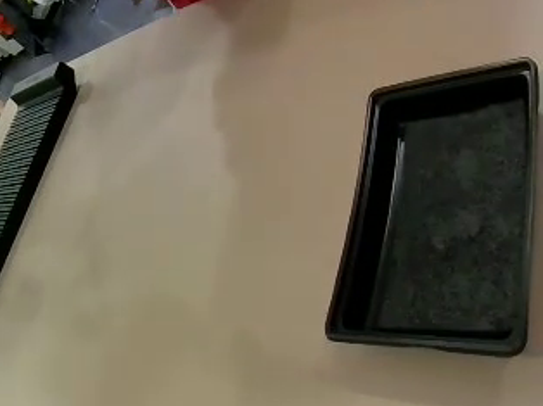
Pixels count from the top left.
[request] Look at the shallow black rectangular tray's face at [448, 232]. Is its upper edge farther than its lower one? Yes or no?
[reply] Yes.
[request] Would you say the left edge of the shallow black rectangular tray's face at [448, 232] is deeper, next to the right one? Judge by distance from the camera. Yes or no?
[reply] Yes.
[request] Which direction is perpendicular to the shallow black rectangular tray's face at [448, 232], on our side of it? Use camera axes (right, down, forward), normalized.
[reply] x=-0.64, y=-0.46, z=-0.61
